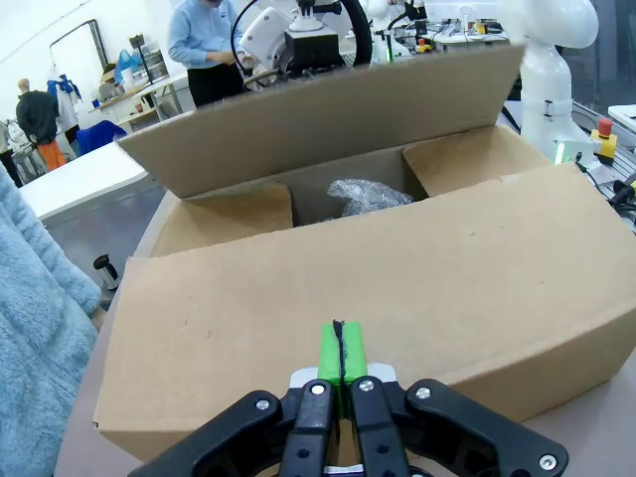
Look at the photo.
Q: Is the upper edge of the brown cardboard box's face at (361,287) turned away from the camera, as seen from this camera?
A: yes
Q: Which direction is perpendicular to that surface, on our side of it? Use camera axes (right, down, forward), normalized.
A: x=-0.19, y=-0.68, z=-0.70
